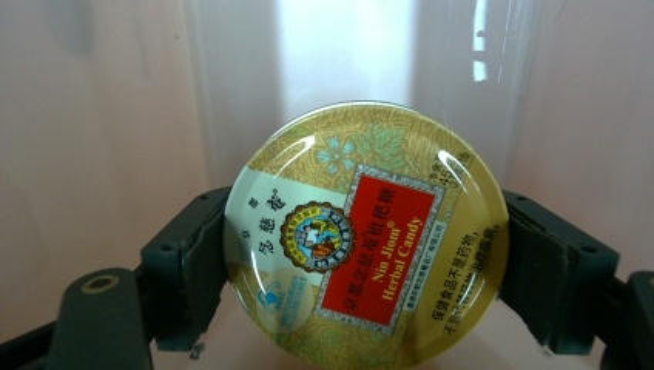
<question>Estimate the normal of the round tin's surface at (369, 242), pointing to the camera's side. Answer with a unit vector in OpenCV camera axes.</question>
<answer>(-0.04, 0.16, -0.99)</answer>
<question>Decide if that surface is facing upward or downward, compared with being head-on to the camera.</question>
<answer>Downward.</answer>
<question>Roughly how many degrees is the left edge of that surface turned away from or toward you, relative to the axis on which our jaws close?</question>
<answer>Away from me by 3 deg.</answer>
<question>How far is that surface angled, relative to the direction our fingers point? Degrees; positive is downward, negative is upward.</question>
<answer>-9</answer>
